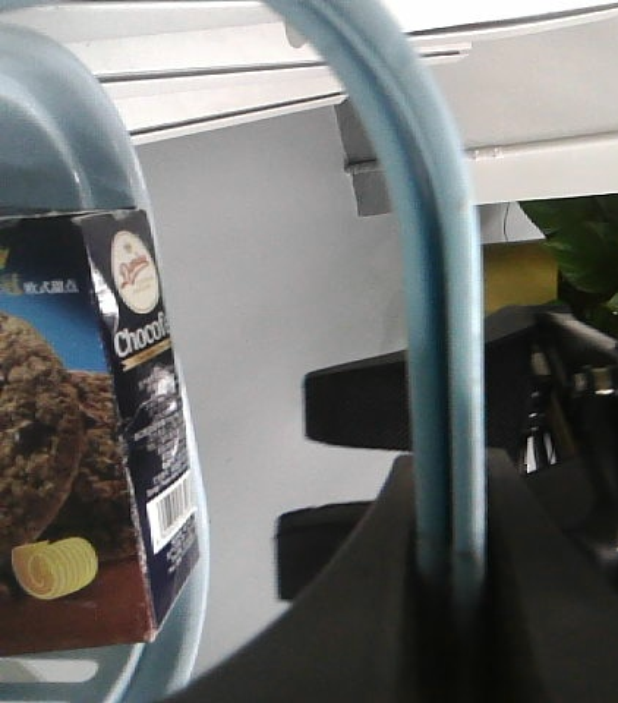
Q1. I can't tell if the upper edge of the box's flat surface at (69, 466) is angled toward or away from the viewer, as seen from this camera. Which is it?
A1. toward

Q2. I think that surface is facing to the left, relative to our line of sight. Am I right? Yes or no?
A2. yes

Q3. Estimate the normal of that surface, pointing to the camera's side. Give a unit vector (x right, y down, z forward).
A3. x=-0.12, y=0.20, z=-0.97

